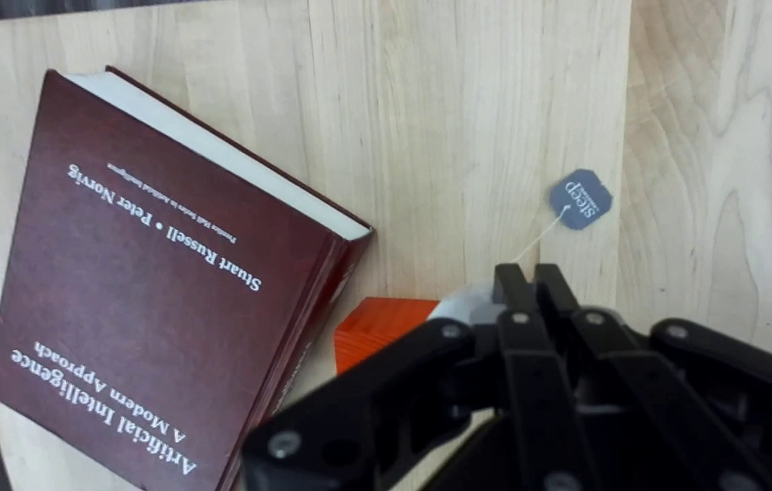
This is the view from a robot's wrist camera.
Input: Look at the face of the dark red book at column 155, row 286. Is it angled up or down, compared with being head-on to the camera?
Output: Down
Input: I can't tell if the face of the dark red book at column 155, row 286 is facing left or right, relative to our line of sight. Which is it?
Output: Left
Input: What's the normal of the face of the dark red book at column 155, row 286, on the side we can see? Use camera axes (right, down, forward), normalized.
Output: x=-0.32, y=0.24, z=-0.92
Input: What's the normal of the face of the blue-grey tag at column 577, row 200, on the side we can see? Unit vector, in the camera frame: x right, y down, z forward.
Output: x=-0.33, y=0.25, z=-0.91
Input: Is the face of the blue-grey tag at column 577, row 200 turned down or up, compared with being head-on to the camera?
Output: Down
